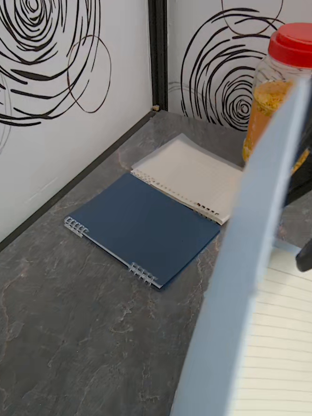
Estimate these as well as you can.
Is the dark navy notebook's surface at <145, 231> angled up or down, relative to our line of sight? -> Up
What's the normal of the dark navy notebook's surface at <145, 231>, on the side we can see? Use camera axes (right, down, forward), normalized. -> x=-0.03, y=-0.76, z=-0.65
